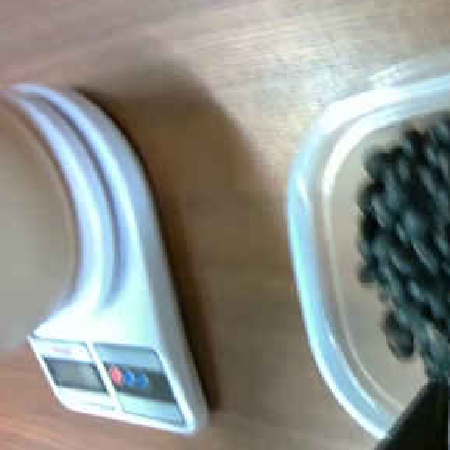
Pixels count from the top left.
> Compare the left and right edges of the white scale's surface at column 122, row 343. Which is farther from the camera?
Left
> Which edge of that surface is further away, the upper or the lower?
Lower
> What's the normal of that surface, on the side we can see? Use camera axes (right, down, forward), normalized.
x=-0.75, y=0.30, z=-0.60
